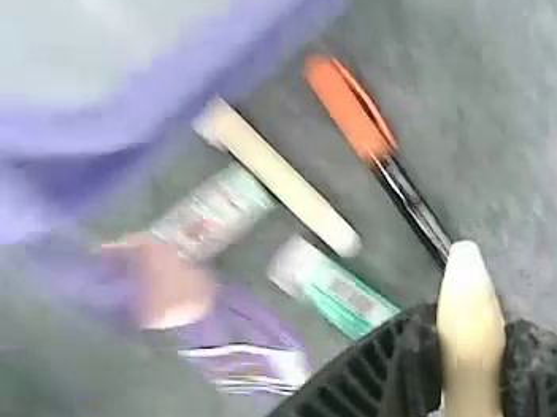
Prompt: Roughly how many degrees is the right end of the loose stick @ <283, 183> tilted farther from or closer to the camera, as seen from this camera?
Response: 9° closer

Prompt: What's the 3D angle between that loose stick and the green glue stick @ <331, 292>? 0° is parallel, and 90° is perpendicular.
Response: 12°

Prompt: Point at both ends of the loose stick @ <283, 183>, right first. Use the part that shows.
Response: <356, 252> and <205, 108>

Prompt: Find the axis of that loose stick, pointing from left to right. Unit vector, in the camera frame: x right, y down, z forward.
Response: (0.70, 0.70, -0.13)

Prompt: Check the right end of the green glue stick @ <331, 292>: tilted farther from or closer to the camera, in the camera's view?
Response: closer

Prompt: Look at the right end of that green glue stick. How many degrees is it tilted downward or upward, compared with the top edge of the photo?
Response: 34° down

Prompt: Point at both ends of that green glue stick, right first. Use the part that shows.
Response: <386, 329> and <275, 254>

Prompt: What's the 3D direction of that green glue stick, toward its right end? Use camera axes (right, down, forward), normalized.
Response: (0.79, 0.56, -0.26)

